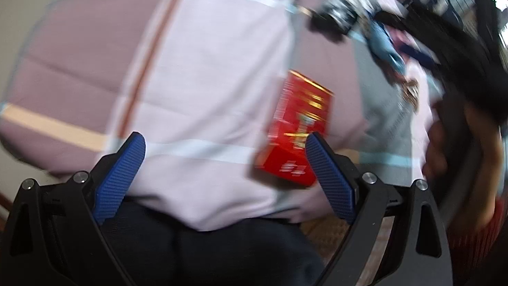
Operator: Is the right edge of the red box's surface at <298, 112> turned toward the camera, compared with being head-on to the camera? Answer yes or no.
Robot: no
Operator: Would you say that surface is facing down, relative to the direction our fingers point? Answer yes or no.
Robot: no
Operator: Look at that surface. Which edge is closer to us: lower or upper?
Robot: lower
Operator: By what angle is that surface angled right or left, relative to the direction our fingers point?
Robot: right by 15°
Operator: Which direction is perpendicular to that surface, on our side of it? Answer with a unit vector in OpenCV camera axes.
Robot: x=0.34, y=-0.16, z=-0.93
